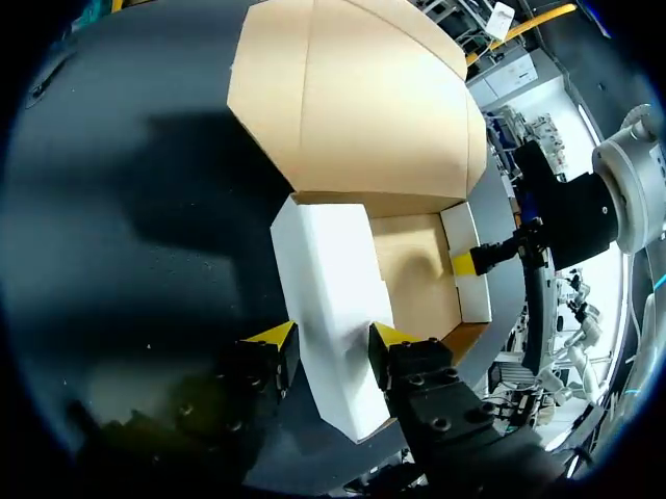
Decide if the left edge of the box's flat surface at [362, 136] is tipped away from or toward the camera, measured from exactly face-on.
Toward the camera.
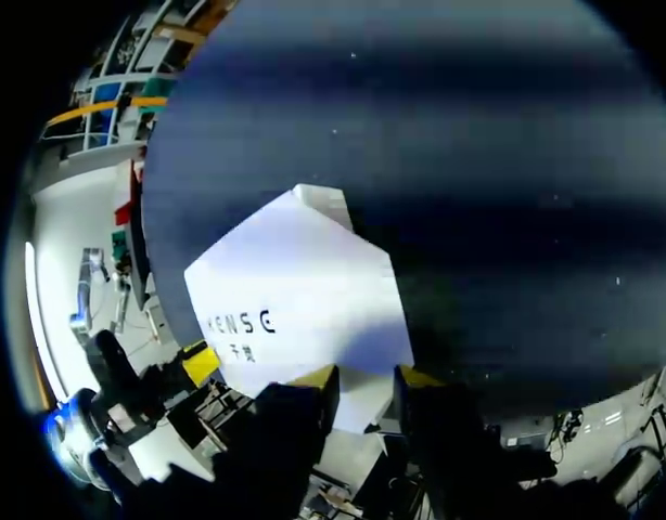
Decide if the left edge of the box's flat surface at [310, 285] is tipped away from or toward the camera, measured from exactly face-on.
Away from the camera.
